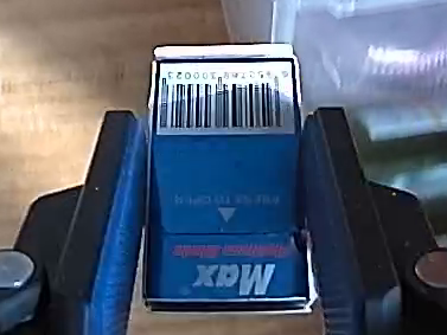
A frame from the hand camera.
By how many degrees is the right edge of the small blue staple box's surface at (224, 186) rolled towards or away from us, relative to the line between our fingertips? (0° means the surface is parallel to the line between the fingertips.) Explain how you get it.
Normal (right, down, forward): [-0.02, -0.42, -0.91]
Line between the fingertips: [1.00, 0.00, 0.01]
Result: Towards us by 2°.
